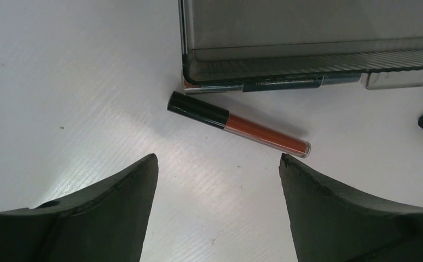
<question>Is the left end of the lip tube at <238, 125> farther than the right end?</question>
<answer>nope</answer>
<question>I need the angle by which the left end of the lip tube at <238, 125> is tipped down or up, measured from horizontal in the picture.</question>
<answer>up by 21°</answer>
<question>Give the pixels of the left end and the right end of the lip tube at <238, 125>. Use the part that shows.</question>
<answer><169, 99> and <309, 153></answer>
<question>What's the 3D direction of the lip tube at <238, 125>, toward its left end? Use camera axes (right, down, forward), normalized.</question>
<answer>(-0.91, -0.33, -0.24)</answer>
